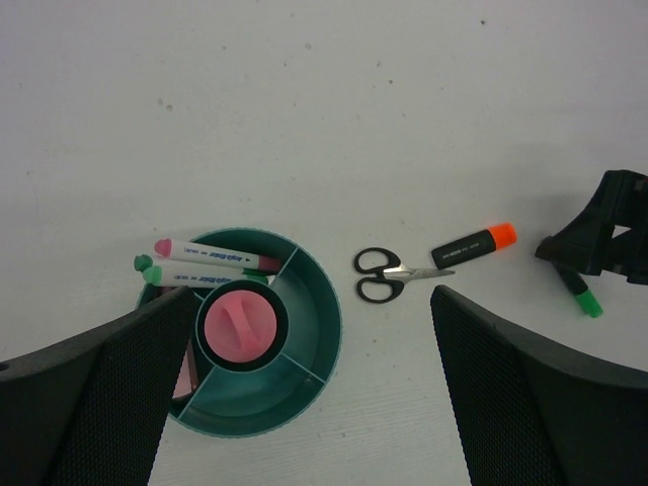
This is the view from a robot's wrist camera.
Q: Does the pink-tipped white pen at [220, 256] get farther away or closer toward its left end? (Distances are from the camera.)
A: Closer
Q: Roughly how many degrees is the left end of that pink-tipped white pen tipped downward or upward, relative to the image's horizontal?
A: Up by 8 degrees
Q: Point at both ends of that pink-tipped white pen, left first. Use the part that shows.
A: [154, 247] and [281, 265]
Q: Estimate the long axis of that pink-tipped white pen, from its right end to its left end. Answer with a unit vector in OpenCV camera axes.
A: (-0.57, -0.14, -0.81)
